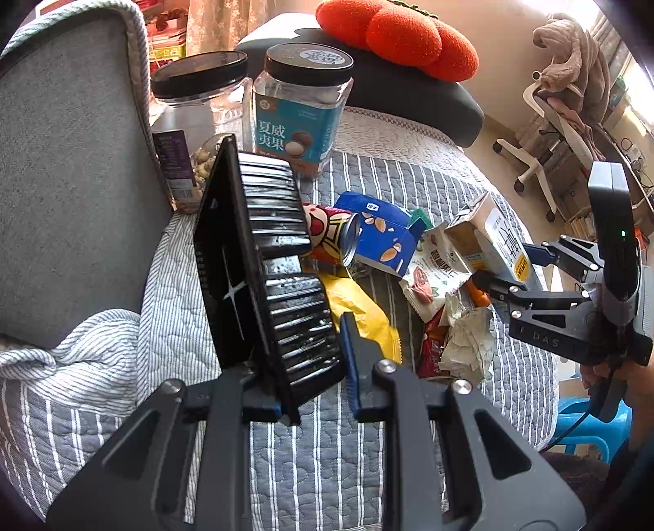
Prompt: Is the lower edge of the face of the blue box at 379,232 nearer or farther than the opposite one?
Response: nearer

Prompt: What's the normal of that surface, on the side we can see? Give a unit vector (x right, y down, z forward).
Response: (-0.22, -0.40, -0.89)

